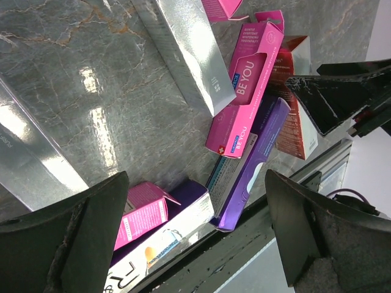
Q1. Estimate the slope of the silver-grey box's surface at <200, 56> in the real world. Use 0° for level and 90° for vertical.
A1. 3 degrees

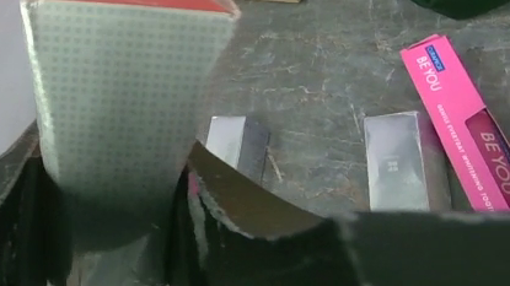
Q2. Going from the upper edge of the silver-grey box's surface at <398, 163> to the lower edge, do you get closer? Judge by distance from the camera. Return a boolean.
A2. true

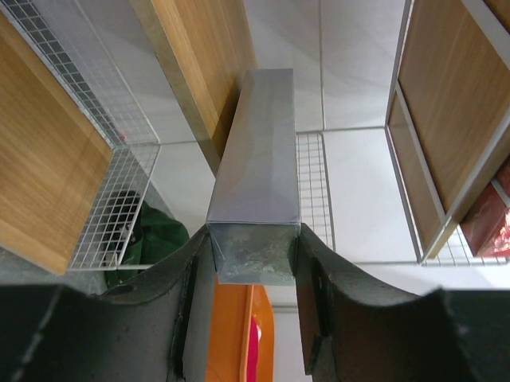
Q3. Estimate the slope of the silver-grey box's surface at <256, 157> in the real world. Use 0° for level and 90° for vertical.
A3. 84 degrees

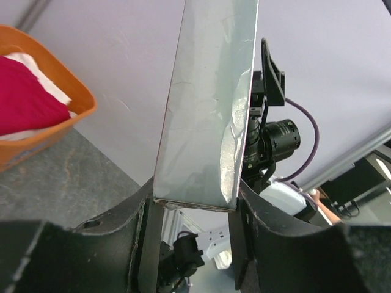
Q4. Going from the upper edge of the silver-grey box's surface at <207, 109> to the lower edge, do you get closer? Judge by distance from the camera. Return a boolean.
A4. true

